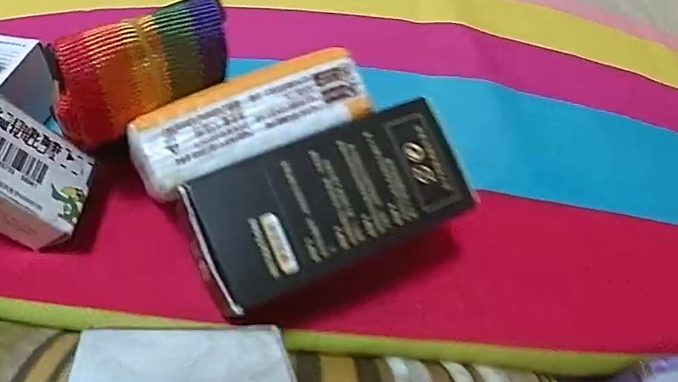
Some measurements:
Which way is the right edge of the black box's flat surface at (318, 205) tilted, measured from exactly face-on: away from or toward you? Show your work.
Normal (right, down, forward): (0.29, -0.28, -0.92)
Result: Away.

